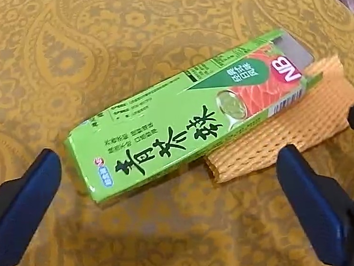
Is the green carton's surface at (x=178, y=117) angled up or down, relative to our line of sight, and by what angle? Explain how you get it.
Normal (right, down, forward): x=0.01, y=-0.34, z=-0.94
Result: 23 degrees up
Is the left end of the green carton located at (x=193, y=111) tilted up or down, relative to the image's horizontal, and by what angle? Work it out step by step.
Ends: left (x=75, y=169); right (x=307, y=48)
Result: 28 degrees down
